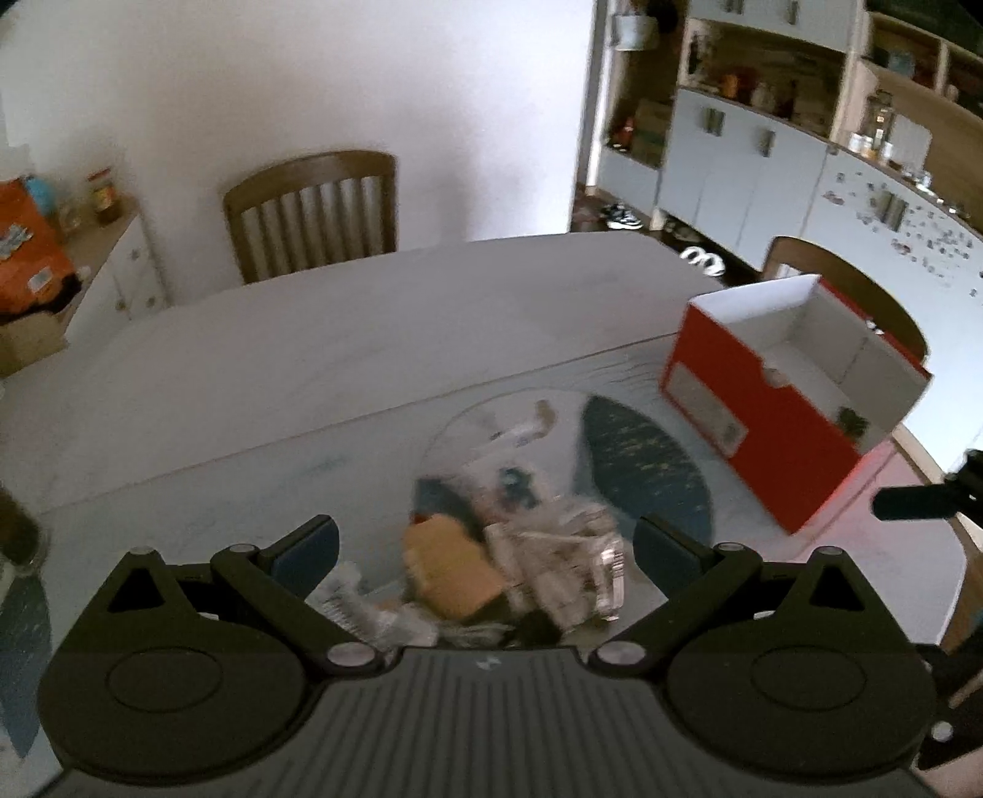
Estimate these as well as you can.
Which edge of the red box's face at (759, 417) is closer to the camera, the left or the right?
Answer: Right.
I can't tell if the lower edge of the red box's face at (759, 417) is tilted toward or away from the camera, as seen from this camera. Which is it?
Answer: Away.
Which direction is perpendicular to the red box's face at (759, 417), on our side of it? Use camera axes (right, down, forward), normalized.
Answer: (-0.90, 0.26, -0.36)
